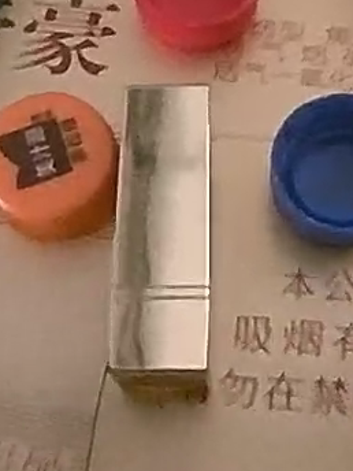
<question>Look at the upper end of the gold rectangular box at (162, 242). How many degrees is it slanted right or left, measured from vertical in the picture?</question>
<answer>1 degree right</answer>
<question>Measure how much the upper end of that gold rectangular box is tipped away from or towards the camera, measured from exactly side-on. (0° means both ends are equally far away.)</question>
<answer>24 degrees away</answer>
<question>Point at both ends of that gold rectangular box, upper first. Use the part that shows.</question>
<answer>(165, 84) and (158, 399)</answer>
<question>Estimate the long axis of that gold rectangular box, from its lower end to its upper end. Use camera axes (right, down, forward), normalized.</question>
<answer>(0.01, -0.92, 0.40)</answer>
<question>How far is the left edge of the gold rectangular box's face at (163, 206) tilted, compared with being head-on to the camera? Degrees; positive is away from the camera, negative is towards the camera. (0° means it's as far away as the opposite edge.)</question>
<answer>2</answer>
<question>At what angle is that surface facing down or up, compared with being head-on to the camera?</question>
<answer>24 degrees up</answer>
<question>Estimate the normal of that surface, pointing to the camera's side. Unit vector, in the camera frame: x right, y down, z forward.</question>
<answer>(-0.01, -0.37, -0.93)</answer>
